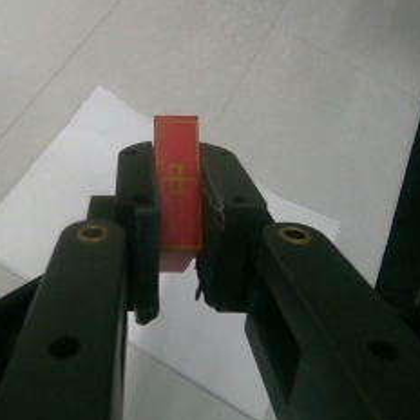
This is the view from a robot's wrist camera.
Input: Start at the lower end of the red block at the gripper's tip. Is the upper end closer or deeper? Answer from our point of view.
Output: Deeper
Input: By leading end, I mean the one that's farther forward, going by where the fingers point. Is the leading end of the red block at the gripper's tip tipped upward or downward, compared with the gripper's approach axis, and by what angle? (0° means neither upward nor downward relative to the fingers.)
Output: 63 deg up
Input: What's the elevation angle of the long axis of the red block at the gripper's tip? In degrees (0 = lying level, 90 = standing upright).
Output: 13 deg
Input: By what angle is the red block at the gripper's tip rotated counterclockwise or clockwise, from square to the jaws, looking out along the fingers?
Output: 1 deg CCW
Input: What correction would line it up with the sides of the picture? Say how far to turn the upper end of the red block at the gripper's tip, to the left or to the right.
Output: Turn it 2 deg right
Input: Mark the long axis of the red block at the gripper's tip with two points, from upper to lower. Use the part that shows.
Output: (177, 115) and (183, 270)
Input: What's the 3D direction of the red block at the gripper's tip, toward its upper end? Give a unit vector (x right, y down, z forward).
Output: x=-0.05, y=-0.98, z=0.18
